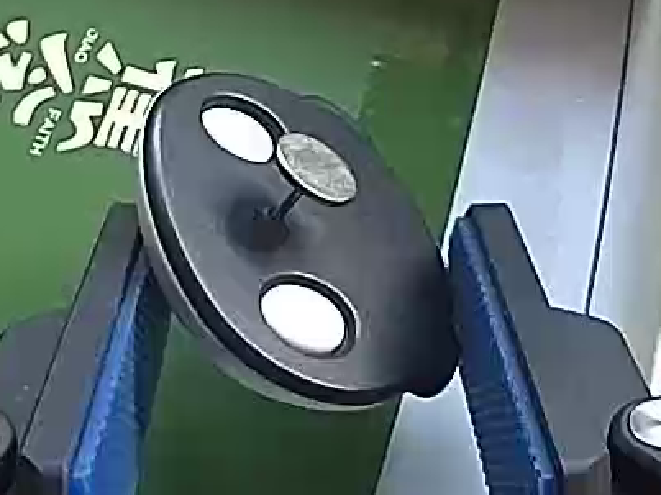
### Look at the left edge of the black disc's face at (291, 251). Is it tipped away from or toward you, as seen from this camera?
toward

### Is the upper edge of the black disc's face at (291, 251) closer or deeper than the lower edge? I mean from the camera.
deeper

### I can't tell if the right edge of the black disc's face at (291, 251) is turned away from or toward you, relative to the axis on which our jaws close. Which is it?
away

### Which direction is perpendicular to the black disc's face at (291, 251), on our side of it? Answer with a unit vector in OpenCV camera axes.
x=0.46, y=-0.55, z=-0.70

